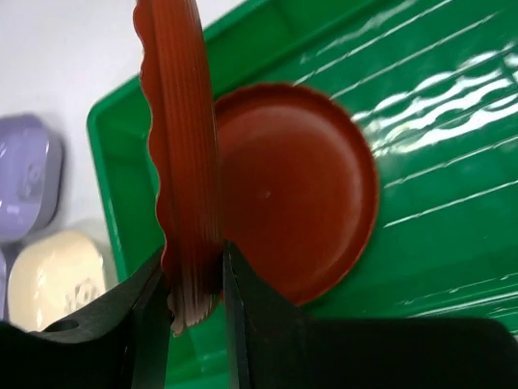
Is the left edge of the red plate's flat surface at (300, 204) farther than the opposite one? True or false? True.
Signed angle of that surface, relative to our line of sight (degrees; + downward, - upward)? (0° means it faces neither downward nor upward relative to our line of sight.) -7
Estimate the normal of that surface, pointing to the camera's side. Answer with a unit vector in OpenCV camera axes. (-0.41, -0.14, -0.90)
